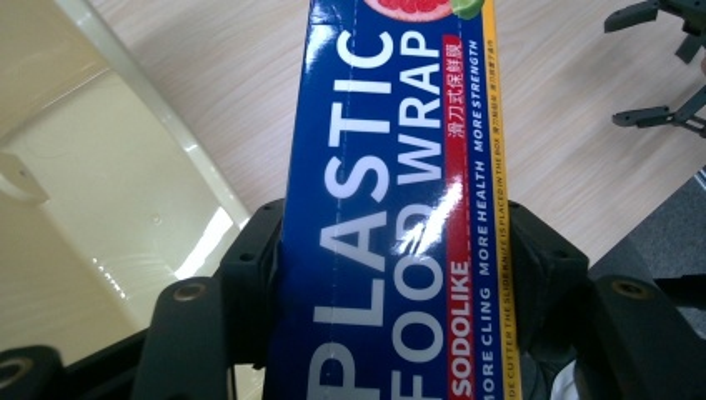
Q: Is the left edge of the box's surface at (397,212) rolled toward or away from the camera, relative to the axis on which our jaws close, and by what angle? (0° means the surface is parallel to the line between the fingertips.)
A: 1° toward the camera.
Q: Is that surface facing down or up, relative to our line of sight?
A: Up.
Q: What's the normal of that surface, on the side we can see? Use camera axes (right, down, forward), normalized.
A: (0.02, -0.29, -0.96)
